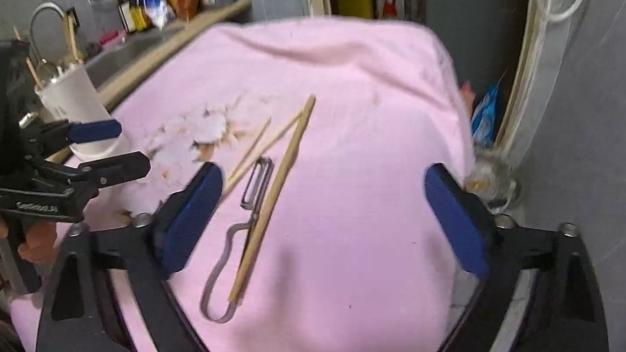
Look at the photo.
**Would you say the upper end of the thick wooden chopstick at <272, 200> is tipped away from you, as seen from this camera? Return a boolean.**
true

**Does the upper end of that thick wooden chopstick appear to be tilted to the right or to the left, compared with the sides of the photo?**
right

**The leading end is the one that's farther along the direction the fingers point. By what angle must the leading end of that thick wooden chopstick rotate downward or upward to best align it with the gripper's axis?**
turn it down by 18°

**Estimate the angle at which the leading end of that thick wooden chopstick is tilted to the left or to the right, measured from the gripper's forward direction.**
right by 12°

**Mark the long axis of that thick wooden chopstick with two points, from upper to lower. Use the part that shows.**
<314, 95> and <231, 302>

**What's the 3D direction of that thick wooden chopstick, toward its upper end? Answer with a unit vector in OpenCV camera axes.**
[0.22, -0.76, 0.61]

